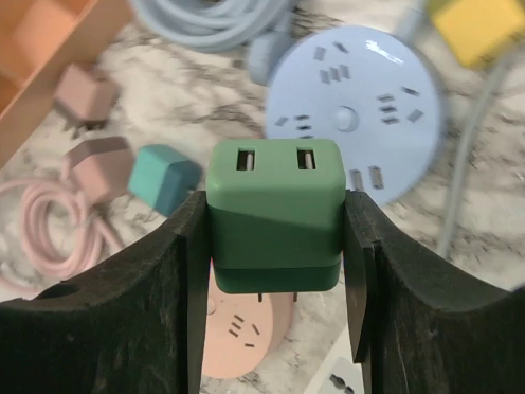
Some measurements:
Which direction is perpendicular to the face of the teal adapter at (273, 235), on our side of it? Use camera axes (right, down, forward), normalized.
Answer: x=-0.05, y=0.58, z=-0.82
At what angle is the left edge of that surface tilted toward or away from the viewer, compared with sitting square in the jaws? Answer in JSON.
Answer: {"direction": "toward", "degrees": 1}
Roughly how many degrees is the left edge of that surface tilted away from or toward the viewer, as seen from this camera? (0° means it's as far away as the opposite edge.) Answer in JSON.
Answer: {"direction": "away", "degrees": 2}
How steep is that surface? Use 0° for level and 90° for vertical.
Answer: 35 degrees.
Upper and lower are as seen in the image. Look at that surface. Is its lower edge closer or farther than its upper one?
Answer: Farther.
